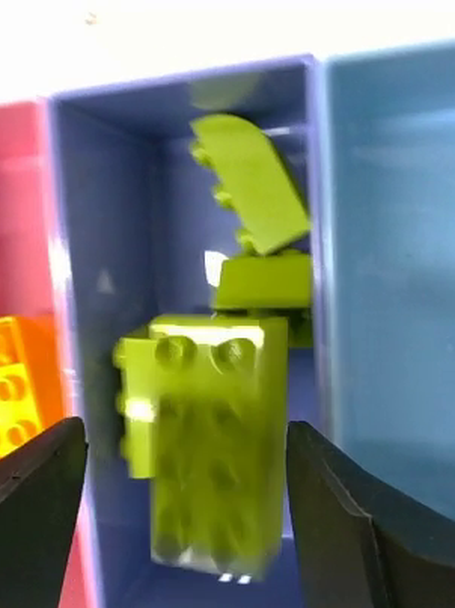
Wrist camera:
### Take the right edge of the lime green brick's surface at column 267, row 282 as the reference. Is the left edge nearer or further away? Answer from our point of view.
Further away

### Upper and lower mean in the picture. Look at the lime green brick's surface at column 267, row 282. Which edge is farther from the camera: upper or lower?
The upper edge

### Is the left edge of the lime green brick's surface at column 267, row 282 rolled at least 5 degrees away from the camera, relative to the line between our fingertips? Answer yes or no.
Yes

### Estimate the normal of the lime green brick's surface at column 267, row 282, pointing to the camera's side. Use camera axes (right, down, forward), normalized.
x=-0.28, y=-0.29, z=-0.92

